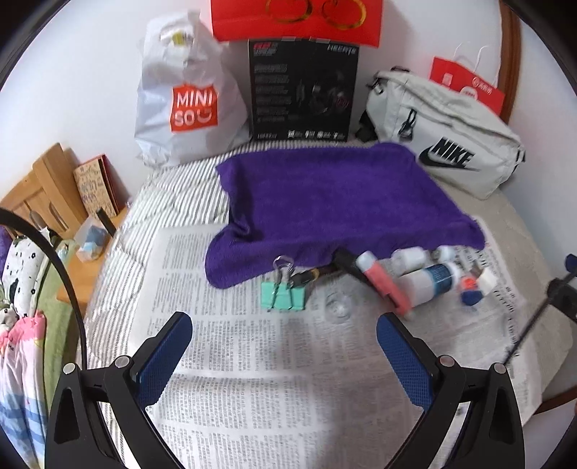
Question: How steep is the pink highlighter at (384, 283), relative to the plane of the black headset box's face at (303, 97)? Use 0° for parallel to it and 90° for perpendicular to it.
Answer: 42°.

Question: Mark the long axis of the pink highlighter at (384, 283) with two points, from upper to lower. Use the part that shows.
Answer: (359, 255) and (409, 312)

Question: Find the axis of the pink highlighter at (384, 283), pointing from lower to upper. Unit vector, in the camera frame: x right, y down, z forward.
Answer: [-0.69, -0.71, 0.14]

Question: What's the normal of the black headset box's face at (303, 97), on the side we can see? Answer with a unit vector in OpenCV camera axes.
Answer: [0.07, 0.75, -0.66]

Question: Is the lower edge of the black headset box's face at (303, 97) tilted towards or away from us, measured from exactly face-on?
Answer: Away.

